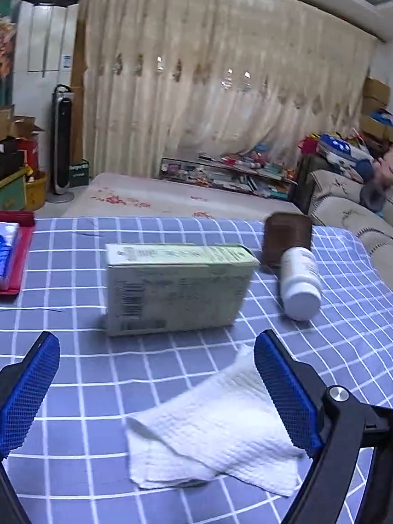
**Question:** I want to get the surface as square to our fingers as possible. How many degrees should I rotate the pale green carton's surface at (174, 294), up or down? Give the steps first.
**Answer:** Normal (right, down, forward): [0.32, 0.54, -0.78]
Fingers: [-0.16, -0.26, 0.95]
Result: turn it 18° up

